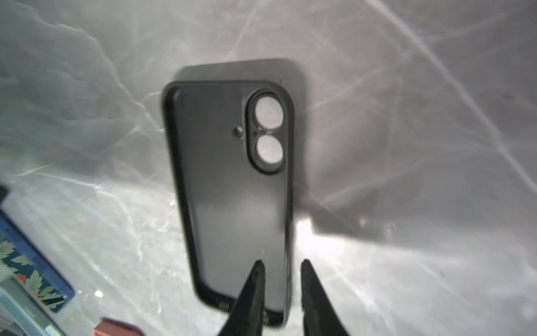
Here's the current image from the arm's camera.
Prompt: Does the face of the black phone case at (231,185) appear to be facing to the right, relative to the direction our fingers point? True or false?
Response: False

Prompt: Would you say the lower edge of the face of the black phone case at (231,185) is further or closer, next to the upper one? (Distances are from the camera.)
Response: Further

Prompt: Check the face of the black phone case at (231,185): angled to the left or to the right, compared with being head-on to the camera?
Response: To the left

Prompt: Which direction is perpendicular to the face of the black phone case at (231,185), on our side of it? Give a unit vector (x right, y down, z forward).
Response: x=-0.32, y=0.33, z=-0.89

